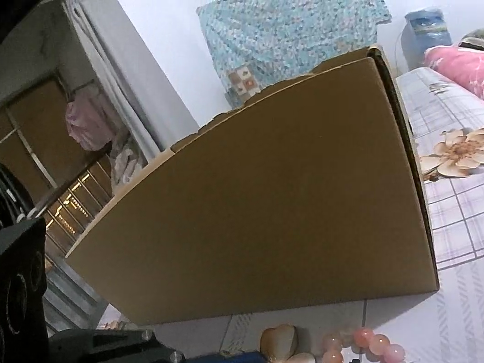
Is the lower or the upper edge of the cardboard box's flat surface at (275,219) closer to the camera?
Upper.
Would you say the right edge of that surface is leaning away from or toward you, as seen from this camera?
Toward.
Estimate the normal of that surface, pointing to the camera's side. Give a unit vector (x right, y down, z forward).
(-0.35, 0.54, -0.77)
